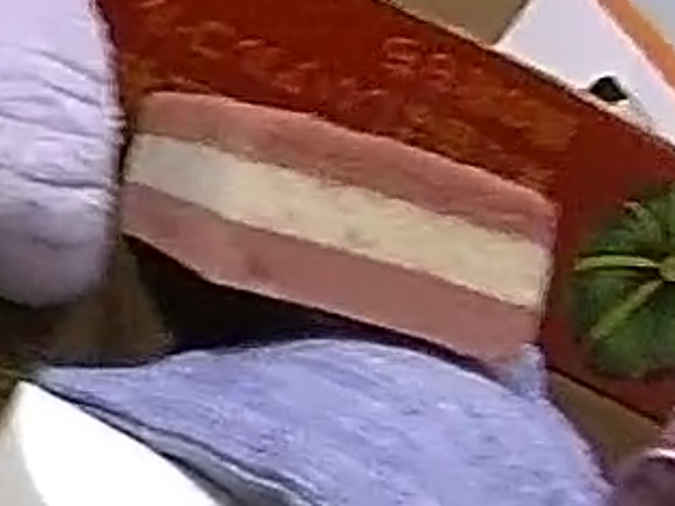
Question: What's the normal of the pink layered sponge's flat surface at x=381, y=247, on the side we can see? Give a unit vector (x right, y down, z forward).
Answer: (0.33, 0.05, -0.94)

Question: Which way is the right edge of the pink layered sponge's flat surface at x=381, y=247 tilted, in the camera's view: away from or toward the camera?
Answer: away from the camera

